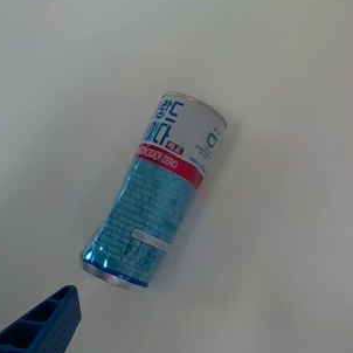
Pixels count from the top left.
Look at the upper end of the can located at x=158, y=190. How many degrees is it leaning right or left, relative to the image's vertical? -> right by 26°
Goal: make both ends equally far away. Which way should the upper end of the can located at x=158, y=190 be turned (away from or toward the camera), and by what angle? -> turn it toward the camera by 7°
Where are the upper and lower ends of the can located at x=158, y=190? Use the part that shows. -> x=202, y=101 and x=111, y=283
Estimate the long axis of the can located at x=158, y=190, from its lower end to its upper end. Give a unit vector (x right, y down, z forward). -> x=0.43, y=-0.89, z=0.16
